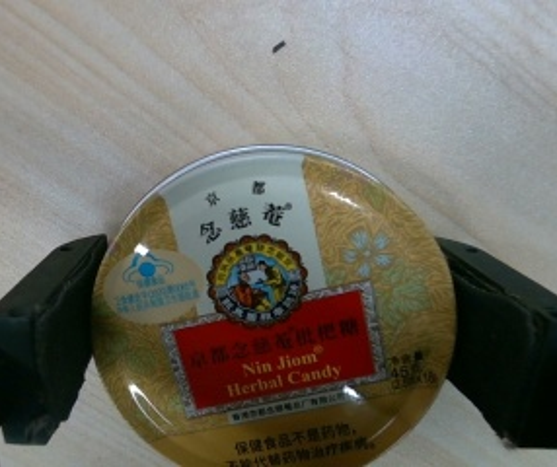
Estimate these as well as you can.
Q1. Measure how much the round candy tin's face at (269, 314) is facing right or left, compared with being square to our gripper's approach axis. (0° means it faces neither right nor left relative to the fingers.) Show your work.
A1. Normal (right, down, forward): [0.11, 0.21, -0.97]
Fingers: [-0.13, -0.31, 0.94]
Result: Left by 1 degree.

